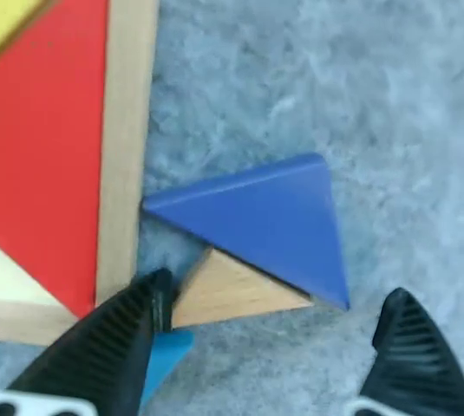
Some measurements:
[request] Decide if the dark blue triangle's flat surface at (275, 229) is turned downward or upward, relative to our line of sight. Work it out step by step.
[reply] Normal (right, down, forward): x=0.04, y=0.40, z=-0.91
Result: down
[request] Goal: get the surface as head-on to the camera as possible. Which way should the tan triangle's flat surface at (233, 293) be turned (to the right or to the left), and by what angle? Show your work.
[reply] Normal (right, down, forward): x=0.07, y=0.41, z=-0.91
Result: turn it 5 deg left
